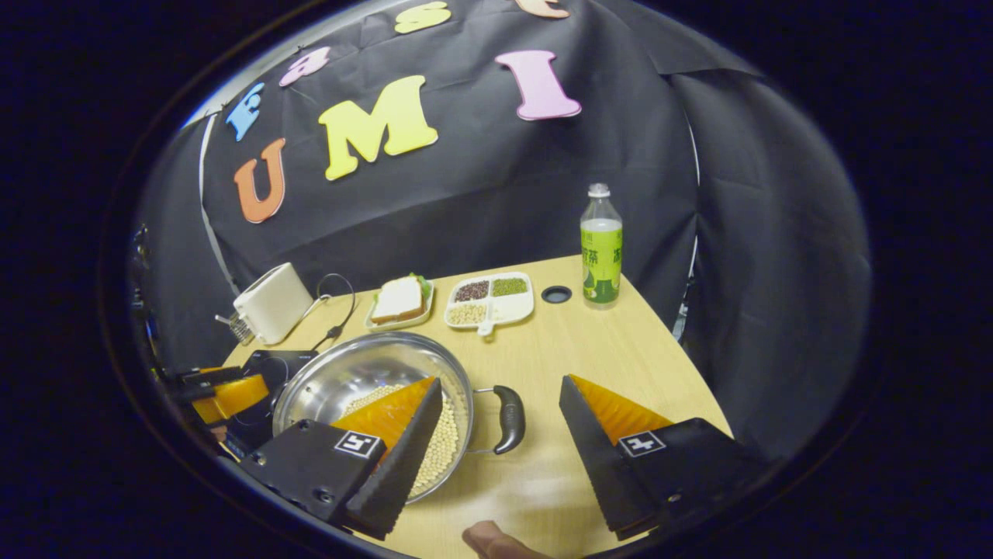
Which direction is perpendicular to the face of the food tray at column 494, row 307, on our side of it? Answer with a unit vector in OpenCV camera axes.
(-0.22, -0.83, -0.51)
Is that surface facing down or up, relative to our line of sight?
up
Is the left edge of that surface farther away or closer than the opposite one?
farther away
